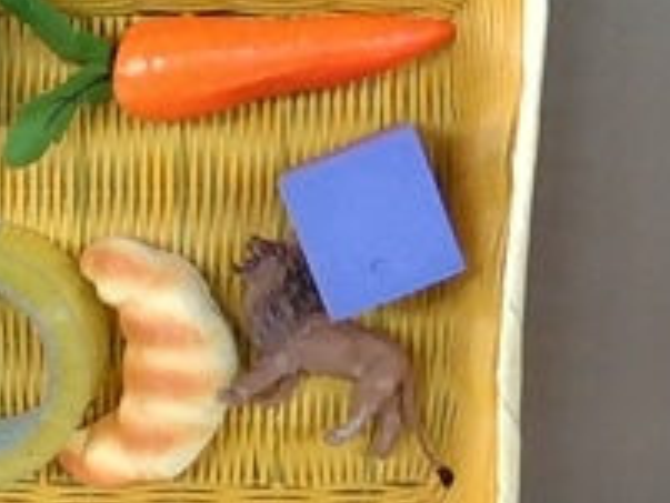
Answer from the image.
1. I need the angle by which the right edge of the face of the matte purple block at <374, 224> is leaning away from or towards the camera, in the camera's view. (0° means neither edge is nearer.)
Towards by 4°.
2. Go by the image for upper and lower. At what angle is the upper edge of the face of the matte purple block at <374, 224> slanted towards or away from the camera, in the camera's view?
Towards by 3°.
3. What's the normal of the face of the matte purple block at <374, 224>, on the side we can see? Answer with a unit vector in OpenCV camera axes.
(-0.11, 0.07, -0.99)
